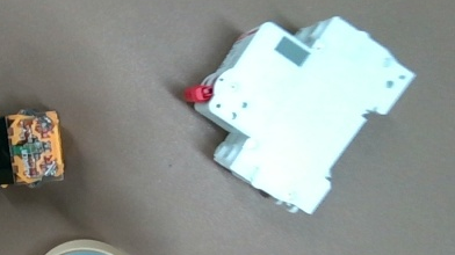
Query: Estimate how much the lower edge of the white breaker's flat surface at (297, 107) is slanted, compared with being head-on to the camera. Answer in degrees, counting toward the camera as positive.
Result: -1
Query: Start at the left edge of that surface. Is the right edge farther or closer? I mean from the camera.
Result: farther
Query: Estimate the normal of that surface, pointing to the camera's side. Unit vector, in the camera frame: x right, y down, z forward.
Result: [0.25, 0.05, -0.97]
